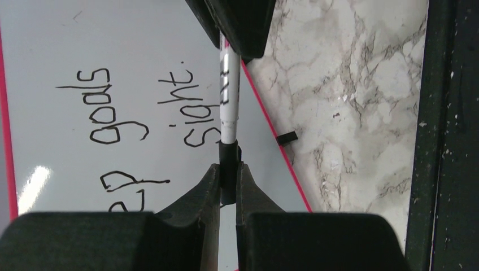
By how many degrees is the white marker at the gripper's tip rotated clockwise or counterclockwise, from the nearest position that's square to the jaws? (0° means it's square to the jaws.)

CW by 1°

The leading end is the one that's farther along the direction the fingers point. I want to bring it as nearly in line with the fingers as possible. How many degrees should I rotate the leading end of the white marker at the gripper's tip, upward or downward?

Turn it down by 65°

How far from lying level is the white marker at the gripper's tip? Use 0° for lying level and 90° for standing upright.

26°

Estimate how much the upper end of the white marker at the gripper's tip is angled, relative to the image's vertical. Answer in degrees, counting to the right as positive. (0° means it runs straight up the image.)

0

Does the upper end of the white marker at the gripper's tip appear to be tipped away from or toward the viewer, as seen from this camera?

Toward

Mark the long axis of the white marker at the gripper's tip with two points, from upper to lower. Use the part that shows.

(229,32) and (229,143)

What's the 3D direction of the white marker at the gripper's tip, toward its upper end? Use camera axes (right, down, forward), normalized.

[0.02, -0.91, -0.42]

